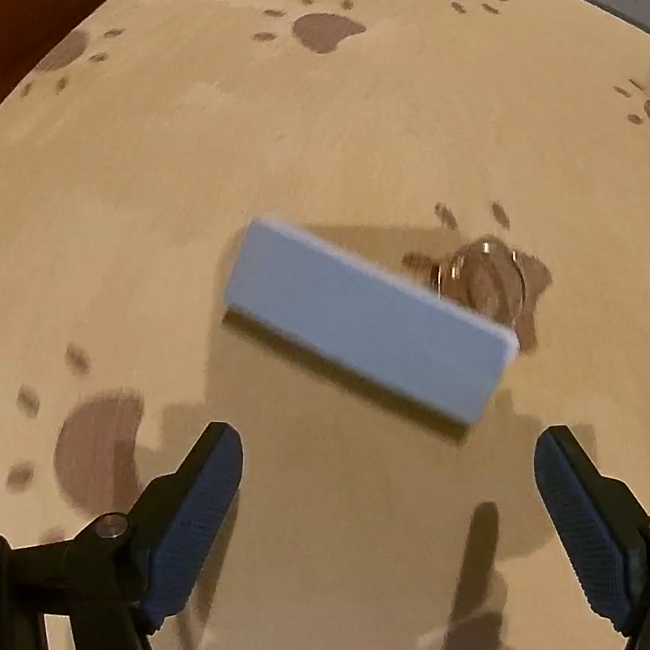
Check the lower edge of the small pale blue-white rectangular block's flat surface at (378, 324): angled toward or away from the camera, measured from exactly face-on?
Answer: away
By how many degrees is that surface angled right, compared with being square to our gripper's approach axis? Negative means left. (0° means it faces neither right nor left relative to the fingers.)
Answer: -7
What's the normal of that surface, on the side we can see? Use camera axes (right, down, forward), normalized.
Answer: [-0.23, 0.16, -0.96]
